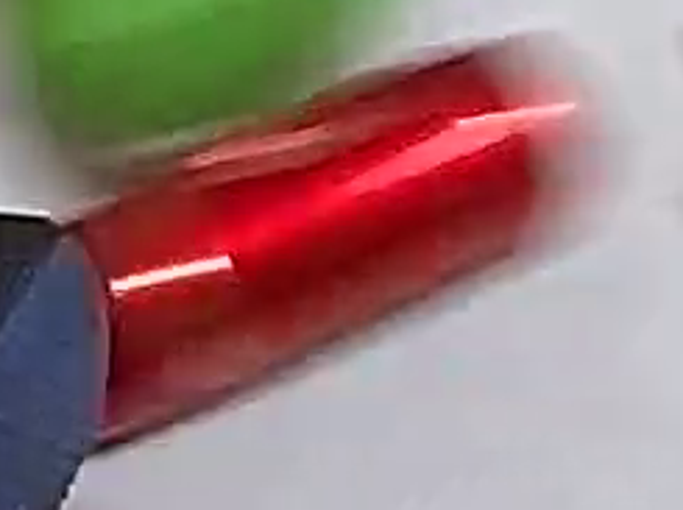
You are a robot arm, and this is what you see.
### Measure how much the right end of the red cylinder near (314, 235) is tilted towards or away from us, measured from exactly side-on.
3 deg away.

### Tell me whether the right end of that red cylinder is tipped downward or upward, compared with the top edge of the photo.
Up.

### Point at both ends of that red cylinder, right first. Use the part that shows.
(563, 84) and (65, 381)

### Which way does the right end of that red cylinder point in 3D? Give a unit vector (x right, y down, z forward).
x=0.85, y=-0.52, z=0.05

